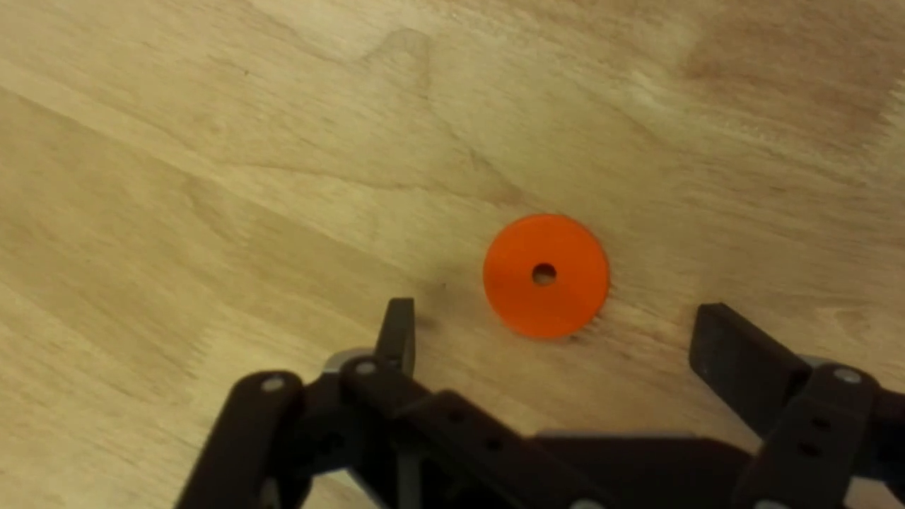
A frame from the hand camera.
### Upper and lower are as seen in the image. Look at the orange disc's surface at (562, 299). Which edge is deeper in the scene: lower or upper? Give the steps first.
Normal (right, down, forward): (-0.19, 0.09, -0.98)
Result: the lower edge

